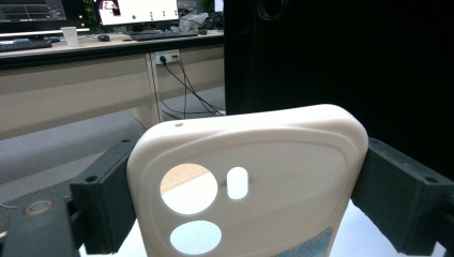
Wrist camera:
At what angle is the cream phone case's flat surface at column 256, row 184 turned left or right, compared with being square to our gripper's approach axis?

right by 7°

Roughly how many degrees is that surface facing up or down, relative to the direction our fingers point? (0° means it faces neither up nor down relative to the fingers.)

down by 3°

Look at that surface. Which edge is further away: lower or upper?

lower

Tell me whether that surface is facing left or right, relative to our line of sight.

right

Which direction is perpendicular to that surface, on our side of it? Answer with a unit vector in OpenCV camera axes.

[0.13, 0.35, -0.93]

